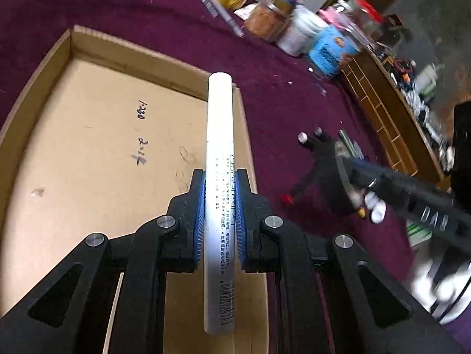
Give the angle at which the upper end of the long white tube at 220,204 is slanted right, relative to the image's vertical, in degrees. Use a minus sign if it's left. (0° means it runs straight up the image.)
0

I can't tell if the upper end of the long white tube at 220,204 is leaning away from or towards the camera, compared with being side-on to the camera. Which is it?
Away from the camera.

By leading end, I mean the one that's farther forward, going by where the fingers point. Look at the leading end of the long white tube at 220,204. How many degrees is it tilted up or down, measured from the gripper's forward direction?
47° up.

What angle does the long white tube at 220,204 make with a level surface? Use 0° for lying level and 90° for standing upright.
10°.

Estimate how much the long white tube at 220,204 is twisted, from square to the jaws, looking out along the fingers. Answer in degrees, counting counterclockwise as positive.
0

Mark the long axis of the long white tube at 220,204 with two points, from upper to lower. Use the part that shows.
219,72 and 221,333

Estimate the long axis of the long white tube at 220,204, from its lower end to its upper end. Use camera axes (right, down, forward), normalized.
(-0.03, -0.97, 0.22)

